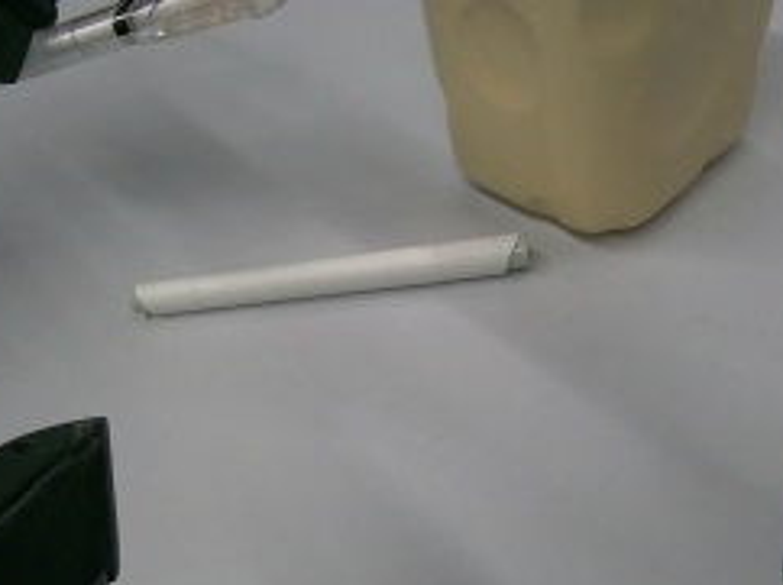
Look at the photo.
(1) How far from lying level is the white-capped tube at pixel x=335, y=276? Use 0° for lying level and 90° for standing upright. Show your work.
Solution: Ends: left x=137, y=301; right x=529, y=252
Axis, right to left (right, down, forward): (-0.96, 0.11, 0.25)
Up: (-0.25, -0.68, -0.69)
Result: 1°
